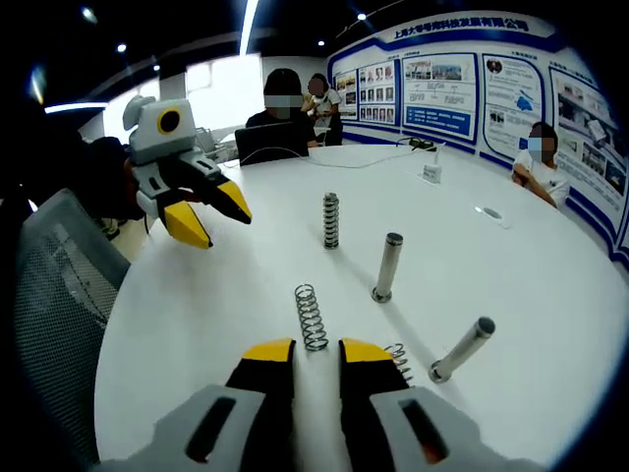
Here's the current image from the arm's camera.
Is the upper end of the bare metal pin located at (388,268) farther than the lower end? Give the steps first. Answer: Ends: upper (395,233); lower (380,302)
Axis, lower to upper (right, down, forward): x=-0.07, y=-0.83, z=-0.55
Result: no
